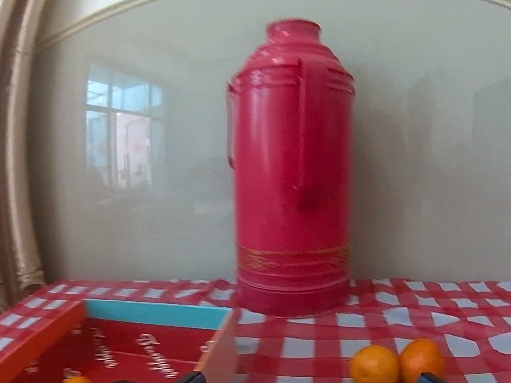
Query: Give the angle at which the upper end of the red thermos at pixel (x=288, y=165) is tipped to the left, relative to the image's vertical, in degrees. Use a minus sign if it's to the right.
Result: 0
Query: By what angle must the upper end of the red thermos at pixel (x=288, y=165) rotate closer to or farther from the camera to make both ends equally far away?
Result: Turn it 3° farther from the camera.
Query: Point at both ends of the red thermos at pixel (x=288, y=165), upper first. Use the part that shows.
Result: (x=289, y=18) and (x=291, y=316)
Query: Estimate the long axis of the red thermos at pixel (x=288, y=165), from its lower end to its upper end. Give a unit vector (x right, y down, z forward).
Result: x=-0.04, y=-0.99, z=-0.11
